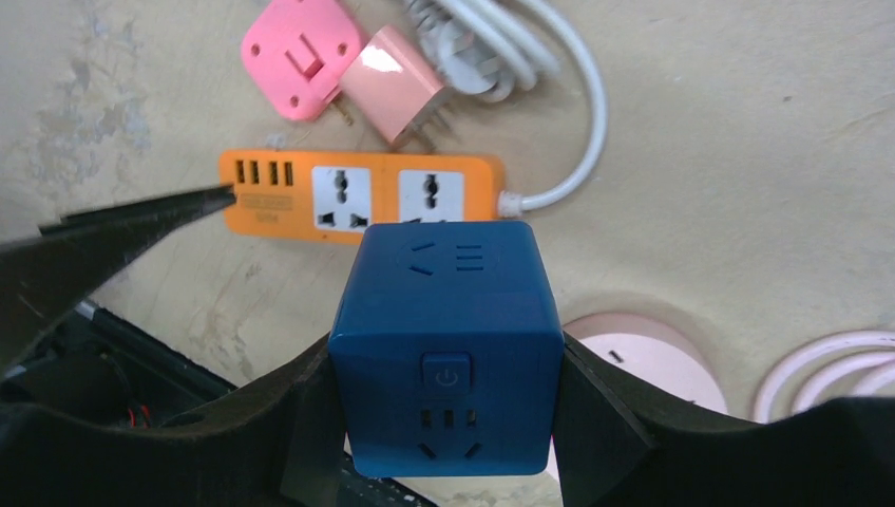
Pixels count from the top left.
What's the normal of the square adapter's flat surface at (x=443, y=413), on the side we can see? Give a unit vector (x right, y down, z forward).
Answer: [-0.03, 0.42, -0.91]
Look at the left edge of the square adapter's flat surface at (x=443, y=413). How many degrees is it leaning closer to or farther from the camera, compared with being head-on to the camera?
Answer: 2 deg farther
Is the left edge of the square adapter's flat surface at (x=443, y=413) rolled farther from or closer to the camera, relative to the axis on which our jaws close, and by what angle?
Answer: 1 deg farther
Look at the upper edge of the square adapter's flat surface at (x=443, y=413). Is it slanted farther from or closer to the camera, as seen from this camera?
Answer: Closer
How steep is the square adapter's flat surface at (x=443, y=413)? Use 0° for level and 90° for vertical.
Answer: 19 deg
